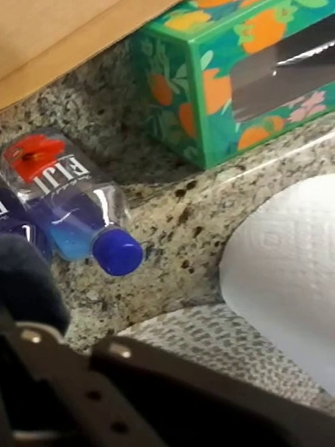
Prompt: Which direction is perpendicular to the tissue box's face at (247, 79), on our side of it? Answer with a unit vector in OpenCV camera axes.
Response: (0.51, 0.50, -0.70)

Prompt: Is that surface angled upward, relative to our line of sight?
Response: No.

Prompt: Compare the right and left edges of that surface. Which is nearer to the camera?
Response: The left edge.

